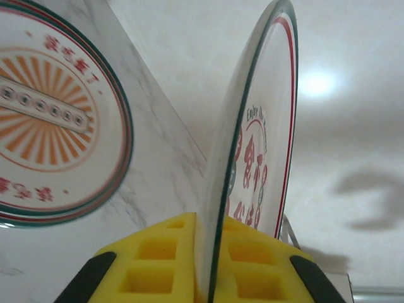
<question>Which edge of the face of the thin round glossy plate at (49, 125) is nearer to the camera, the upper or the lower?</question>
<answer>Lower</answer>
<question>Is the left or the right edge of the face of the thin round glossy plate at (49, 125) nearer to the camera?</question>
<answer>Left</answer>
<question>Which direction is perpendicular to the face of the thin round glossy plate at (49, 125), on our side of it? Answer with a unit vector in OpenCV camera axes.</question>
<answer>(0.86, -0.20, -0.47)</answer>
